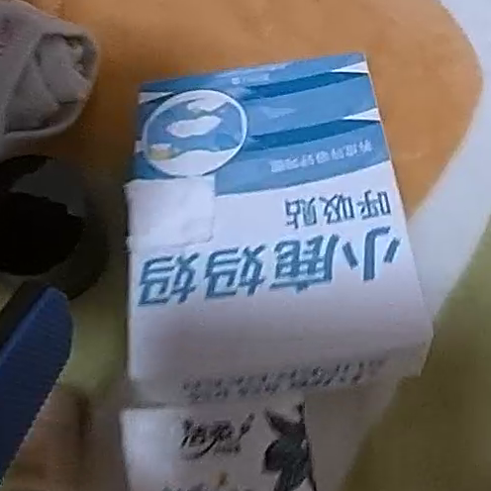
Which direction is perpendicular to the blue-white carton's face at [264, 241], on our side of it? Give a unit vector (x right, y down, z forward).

(-0.14, -0.42, -0.90)

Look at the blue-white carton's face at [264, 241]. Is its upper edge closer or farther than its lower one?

farther

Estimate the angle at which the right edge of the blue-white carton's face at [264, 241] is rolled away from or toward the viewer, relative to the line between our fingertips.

2° toward

